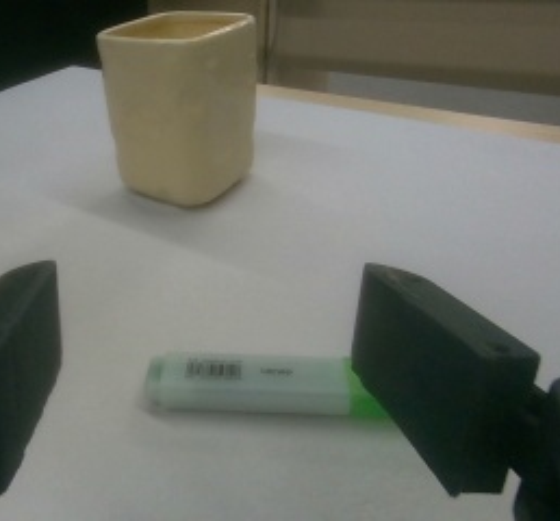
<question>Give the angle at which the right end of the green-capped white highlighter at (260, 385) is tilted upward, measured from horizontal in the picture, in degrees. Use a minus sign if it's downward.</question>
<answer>-3</answer>
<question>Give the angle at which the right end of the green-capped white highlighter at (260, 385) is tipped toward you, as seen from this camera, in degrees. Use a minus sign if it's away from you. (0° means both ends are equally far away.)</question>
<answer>-2</answer>
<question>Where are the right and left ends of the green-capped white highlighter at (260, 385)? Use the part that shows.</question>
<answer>(388, 391) and (144, 378)</answer>
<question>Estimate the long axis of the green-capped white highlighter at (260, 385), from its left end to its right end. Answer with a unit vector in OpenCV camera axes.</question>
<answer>[1.00, 0.01, 0.06]</answer>
